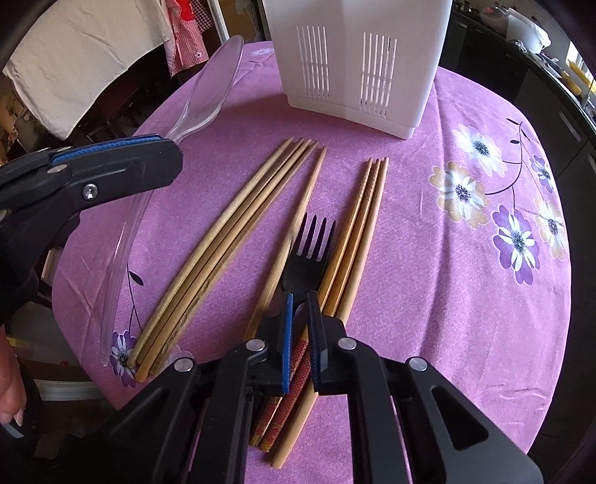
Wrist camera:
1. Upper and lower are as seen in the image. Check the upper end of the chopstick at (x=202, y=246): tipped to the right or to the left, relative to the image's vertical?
right
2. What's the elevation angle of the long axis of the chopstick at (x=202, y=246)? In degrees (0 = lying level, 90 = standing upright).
0°
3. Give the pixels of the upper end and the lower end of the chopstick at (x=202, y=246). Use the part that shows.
(x=293, y=137) and (x=130, y=364)
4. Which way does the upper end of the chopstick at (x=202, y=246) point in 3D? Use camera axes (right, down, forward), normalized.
[0.54, -0.80, 0.27]
